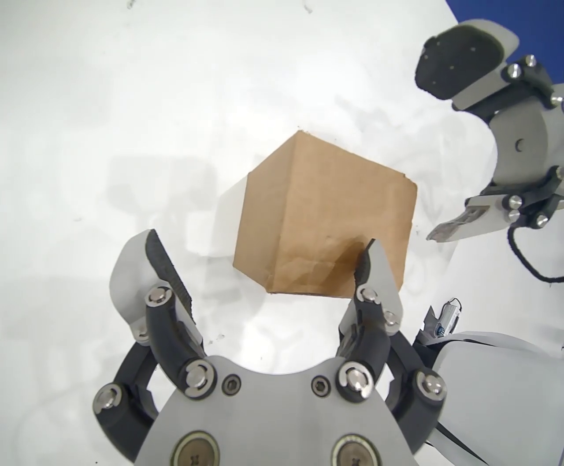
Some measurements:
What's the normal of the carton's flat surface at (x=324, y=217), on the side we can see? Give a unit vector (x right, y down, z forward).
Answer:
[0.43, 0.04, -0.90]
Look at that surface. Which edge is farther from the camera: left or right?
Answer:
Right.
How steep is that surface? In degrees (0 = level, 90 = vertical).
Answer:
2°.
